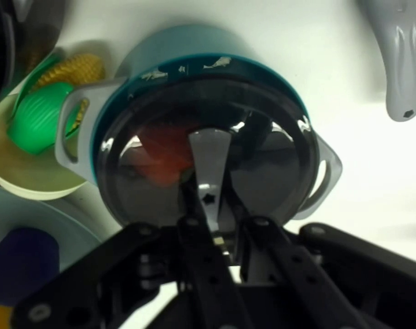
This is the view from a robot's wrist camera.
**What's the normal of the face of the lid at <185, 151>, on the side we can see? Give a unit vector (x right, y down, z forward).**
x=0.14, y=0.50, z=-0.86

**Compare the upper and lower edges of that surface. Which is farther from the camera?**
lower

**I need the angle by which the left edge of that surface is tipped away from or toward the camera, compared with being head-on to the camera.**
5 degrees toward

